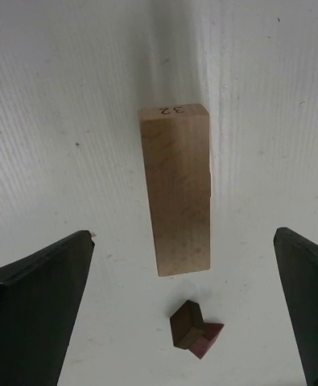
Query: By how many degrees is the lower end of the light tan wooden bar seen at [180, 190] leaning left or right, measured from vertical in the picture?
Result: Right by 2 degrees.
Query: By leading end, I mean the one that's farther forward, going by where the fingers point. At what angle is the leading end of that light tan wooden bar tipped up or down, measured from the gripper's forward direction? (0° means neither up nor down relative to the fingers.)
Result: Up by 71 degrees.
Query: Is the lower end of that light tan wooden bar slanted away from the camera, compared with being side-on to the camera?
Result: Yes.
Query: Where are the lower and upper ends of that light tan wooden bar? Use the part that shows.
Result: [183, 275] and [178, 104]
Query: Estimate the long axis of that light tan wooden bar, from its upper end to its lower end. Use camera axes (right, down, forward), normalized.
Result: x=0.06, y=0.86, z=0.51
